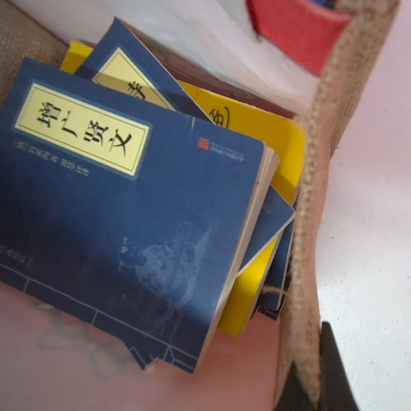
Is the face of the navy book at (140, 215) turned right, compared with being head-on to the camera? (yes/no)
no

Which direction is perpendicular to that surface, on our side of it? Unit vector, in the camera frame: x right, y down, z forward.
x=-0.51, y=-0.01, z=-0.86

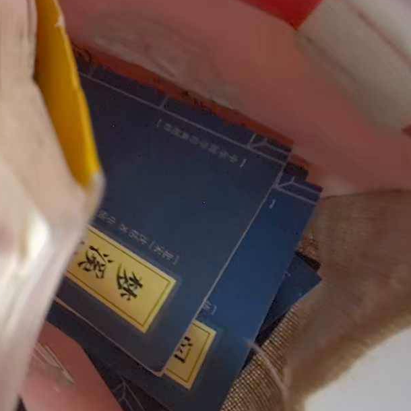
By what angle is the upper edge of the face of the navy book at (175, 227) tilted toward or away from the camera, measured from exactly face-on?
9° away

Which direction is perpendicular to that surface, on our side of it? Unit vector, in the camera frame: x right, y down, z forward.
x=0.11, y=-0.19, z=-0.97

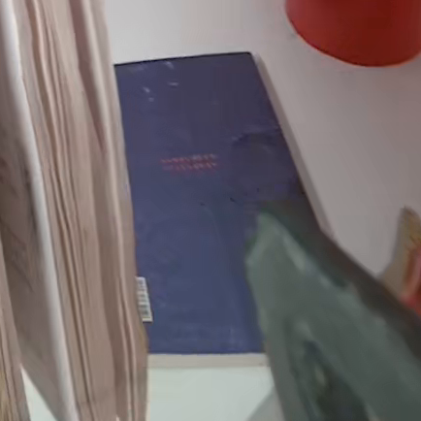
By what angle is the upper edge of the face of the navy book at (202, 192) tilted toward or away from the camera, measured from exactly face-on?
31° away

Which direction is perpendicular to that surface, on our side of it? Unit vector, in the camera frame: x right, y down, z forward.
x=0.07, y=-0.49, z=-0.87

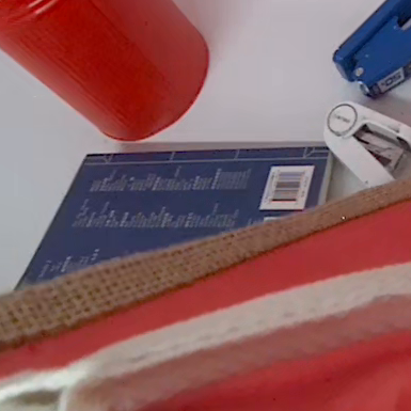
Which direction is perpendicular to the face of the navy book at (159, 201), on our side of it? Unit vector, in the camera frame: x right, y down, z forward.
x=-0.37, y=-0.60, z=-0.71

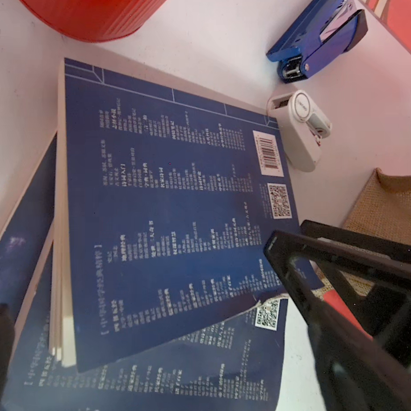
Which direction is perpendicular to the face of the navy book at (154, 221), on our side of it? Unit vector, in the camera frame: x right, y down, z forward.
x=0.70, y=-0.18, z=-0.69

